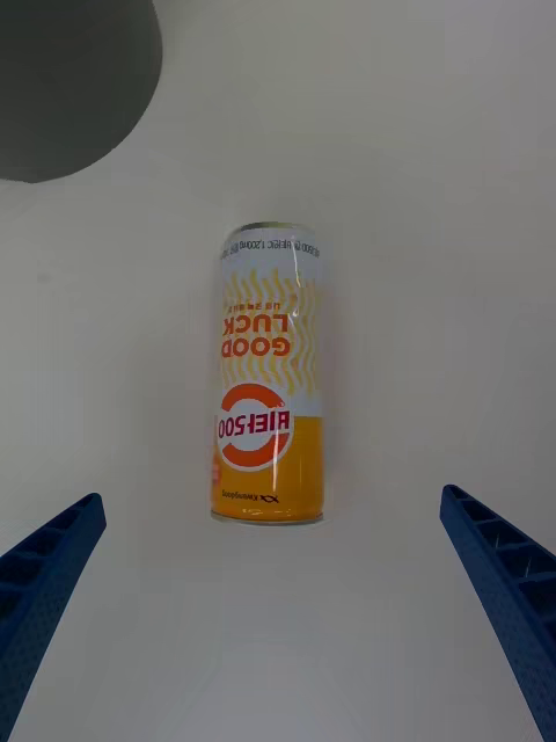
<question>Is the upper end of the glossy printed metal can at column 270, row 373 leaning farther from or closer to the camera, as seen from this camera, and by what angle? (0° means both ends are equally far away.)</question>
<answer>Farther by 8 deg.</answer>
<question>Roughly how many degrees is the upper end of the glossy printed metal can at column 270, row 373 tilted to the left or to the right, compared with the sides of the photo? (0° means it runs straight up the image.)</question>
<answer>Right by 2 deg.</answer>
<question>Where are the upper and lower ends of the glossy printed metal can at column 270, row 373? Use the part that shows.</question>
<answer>column 276, row 223 and column 265, row 523</answer>
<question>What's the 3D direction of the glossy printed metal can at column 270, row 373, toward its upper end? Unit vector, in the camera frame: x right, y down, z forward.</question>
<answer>(0.03, -0.99, 0.14)</answer>
